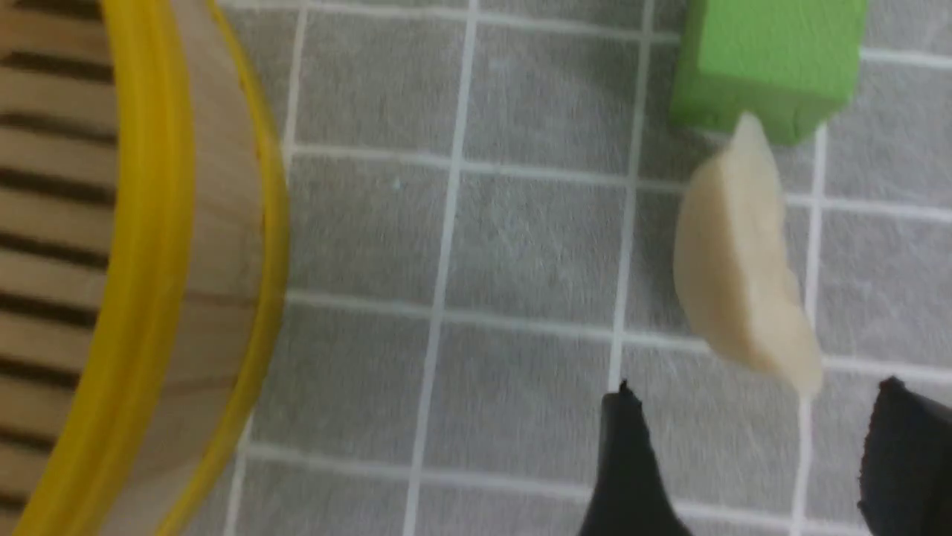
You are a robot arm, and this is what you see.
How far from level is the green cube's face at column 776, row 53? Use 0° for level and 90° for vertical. 1°
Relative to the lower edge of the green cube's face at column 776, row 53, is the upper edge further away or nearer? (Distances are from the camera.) further away
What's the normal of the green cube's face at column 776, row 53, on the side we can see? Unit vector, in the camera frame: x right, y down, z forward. x=-0.09, y=-0.13, z=-0.99
